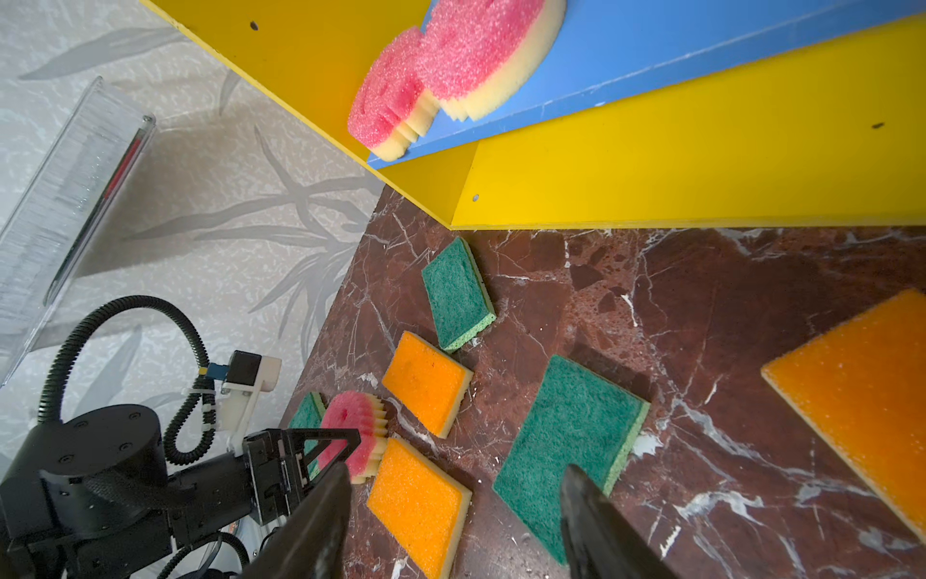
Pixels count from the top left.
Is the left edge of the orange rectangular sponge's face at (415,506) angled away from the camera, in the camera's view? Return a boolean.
True
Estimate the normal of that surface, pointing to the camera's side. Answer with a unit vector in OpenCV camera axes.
(-0.64, -0.37, -0.67)
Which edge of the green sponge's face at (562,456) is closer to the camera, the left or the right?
Right
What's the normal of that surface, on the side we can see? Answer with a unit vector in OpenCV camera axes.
(-0.66, -0.35, -0.67)
